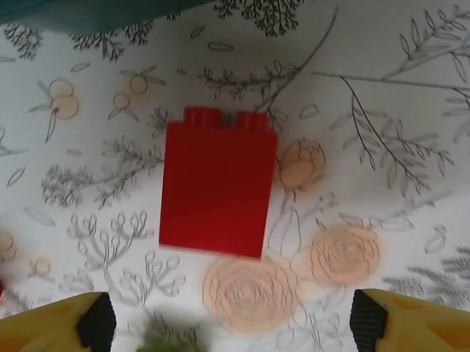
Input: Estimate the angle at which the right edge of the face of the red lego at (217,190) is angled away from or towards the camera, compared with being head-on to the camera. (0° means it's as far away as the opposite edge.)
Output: Towards by 8 degrees
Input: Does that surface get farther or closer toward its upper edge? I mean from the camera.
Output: Closer
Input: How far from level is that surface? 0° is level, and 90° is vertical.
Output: 1 degree
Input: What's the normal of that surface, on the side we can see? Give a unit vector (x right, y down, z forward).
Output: (-0.08, 0.21, -0.97)
